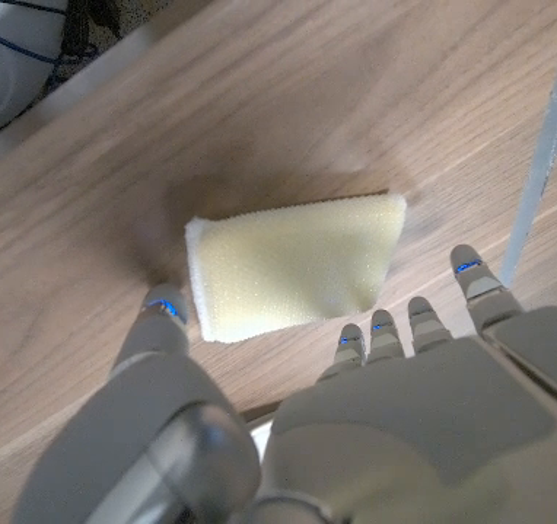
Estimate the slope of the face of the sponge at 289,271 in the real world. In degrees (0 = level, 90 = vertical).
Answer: 7 degrees
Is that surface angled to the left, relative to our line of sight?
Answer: no
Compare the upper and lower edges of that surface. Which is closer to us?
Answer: upper
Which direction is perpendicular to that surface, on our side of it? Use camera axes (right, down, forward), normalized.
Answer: (0.30, 0.62, -0.73)
